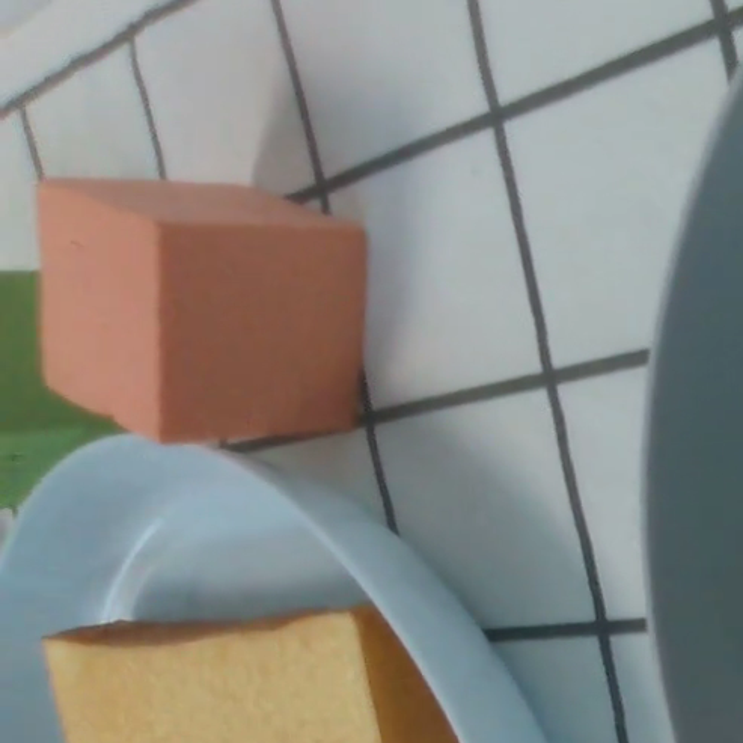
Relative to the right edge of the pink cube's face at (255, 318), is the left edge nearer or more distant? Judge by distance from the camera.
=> nearer
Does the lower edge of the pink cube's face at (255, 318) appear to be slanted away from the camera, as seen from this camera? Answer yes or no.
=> yes
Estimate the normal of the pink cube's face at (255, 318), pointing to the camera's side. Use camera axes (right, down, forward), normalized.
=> (0.51, 0.26, -0.82)
